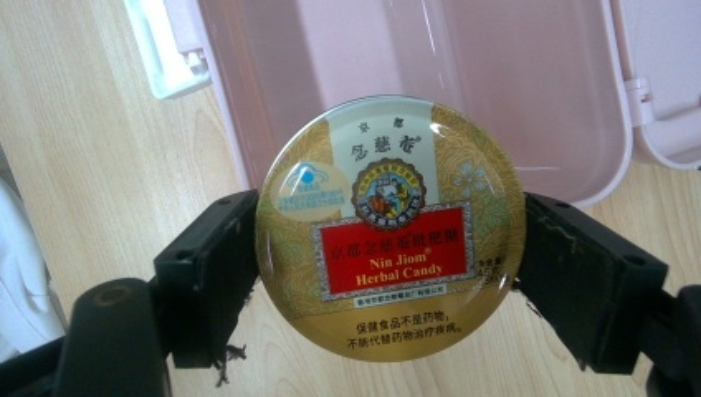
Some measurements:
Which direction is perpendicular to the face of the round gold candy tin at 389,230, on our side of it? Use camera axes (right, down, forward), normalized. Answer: (0.05, 0.18, -0.98)
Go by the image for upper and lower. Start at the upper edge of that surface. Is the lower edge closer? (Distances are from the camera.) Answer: no
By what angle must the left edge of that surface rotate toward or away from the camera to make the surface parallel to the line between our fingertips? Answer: turn it 2° away from the camera
